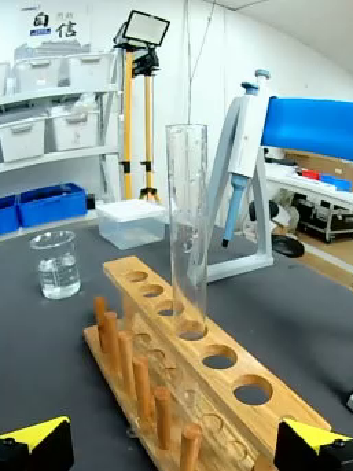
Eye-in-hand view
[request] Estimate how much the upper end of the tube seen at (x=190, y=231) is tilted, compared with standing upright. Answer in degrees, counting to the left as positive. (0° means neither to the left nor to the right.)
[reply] 3
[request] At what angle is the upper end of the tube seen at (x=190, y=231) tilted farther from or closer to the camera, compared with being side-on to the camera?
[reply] closer by 22 degrees
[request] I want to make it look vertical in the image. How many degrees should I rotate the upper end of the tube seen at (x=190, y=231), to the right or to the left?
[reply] turn it right by 2 degrees
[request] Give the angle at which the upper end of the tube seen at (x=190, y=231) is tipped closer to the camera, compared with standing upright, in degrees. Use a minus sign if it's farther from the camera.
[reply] 2
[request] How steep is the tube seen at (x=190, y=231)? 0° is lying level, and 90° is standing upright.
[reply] 87 degrees
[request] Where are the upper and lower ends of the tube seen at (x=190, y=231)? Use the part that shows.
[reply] (x=186, y=124) and (x=193, y=339)
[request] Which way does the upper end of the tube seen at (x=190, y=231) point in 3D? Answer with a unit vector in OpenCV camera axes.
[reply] (-0.05, -0.94, -0.34)
